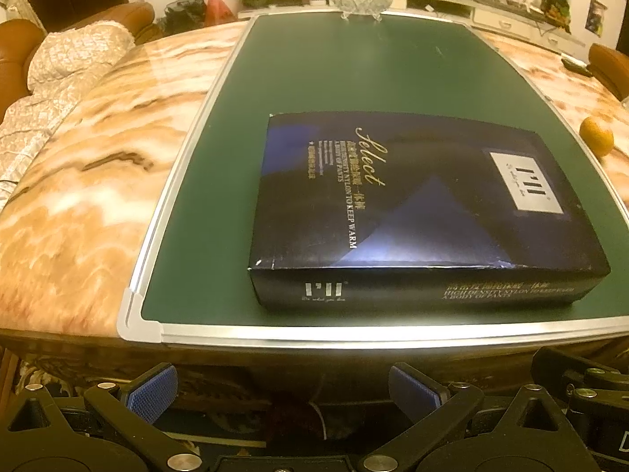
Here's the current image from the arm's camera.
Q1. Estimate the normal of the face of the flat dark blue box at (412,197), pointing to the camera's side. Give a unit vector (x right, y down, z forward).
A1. x=-0.03, y=-0.60, z=-0.80

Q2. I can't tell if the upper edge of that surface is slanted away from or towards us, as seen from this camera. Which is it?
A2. Away

